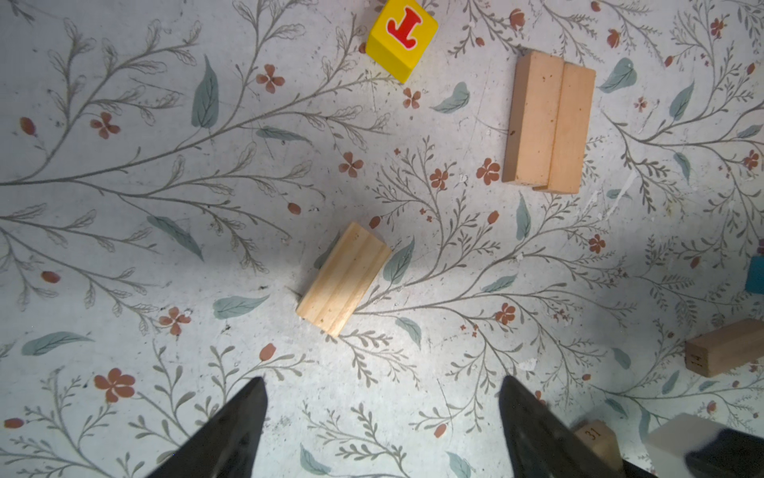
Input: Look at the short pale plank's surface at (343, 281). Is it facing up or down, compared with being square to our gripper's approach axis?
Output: up
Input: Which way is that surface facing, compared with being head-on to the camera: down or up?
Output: down
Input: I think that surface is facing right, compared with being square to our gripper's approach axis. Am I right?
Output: yes
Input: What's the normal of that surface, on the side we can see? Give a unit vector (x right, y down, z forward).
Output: (0.19, 0.10, -0.98)
